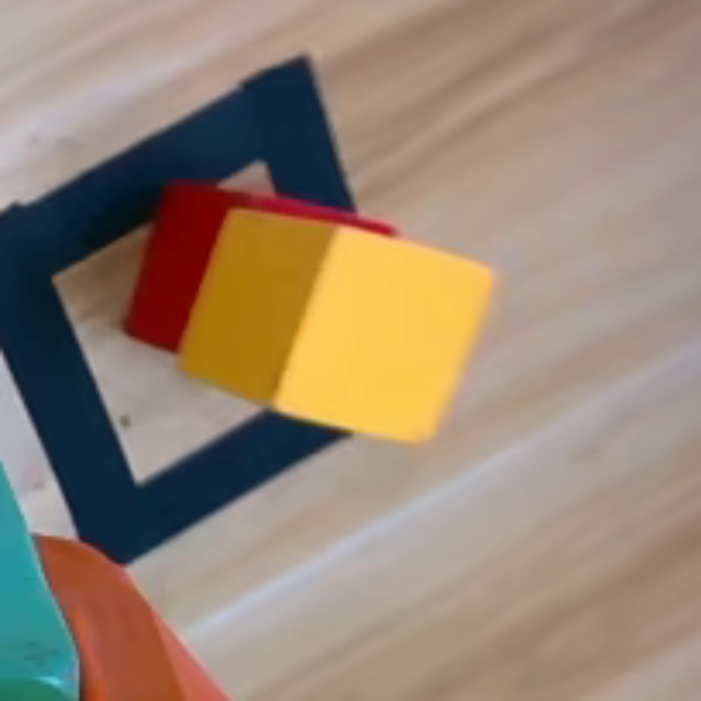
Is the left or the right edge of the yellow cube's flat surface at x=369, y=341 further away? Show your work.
Normal (right, down, forward): (0.54, 0.33, -0.77)
Result: right
